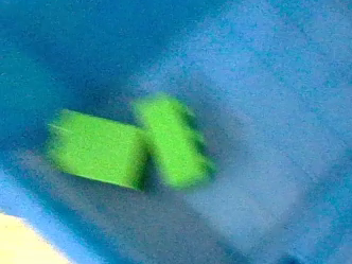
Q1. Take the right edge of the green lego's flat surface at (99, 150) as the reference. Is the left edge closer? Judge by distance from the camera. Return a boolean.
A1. False

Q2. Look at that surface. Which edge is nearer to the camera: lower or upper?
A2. The lower edge

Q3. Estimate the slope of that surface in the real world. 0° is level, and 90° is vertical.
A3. 3 degrees

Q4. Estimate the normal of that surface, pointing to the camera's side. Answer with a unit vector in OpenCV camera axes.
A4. [-0.11, -0.23, -0.97]

